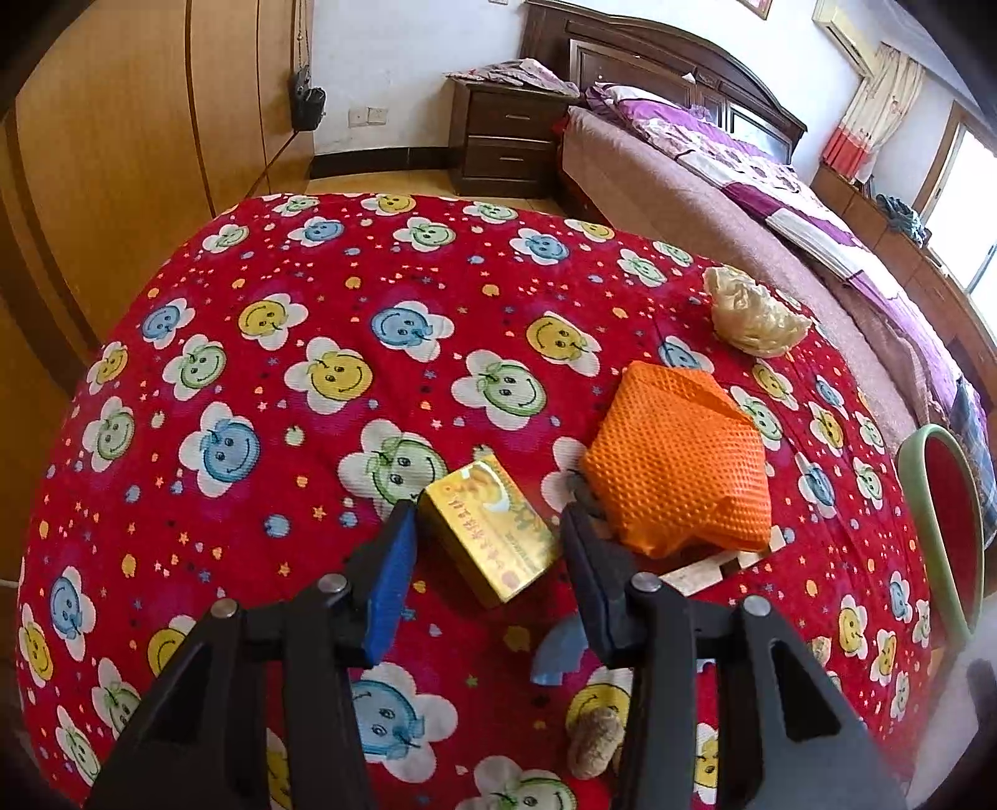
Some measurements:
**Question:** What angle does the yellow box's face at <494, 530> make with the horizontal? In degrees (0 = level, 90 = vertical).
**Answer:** 8 degrees

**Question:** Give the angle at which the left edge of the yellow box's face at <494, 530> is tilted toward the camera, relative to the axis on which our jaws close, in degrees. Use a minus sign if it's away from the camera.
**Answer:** 16

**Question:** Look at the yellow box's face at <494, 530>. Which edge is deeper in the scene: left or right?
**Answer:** right

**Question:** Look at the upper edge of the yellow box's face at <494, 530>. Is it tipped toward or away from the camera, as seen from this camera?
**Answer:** away

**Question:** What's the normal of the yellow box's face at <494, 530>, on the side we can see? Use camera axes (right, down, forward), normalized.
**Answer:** x=0.29, y=-0.59, z=-0.75

